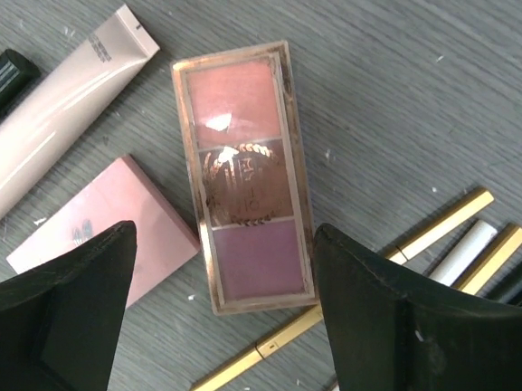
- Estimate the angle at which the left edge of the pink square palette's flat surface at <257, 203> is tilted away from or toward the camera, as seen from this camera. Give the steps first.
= Normal (right, down, forward): (-0.05, 0.09, -0.99)
Result: 4 degrees away from the camera
